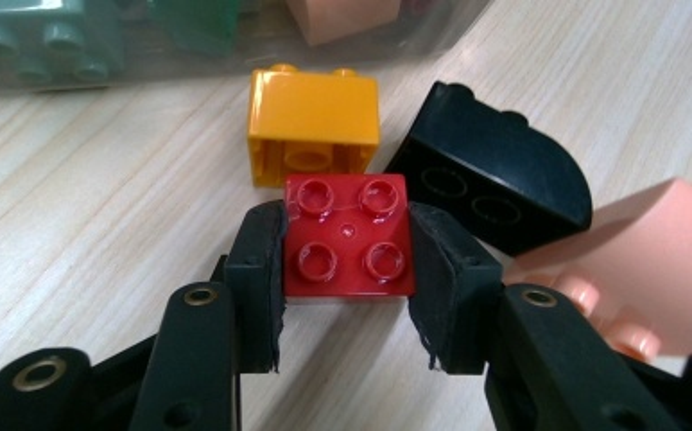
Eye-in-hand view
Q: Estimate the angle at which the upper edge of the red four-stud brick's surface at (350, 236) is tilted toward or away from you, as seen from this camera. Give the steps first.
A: Normal (right, down, forward): [0.12, -0.26, -0.96]
Result: 12 degrees away from me.
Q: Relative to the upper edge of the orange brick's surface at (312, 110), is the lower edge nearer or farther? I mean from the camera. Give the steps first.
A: Normal (right, down, forward): [0.16, -0.26, -0.95]
Result: Nearer.
